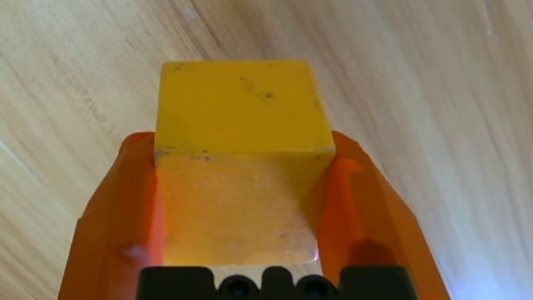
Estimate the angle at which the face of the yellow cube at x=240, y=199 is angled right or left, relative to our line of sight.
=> 4° right
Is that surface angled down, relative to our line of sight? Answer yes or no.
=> yes
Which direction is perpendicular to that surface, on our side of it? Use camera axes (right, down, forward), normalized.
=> [0.09, 0.68, -0.73]
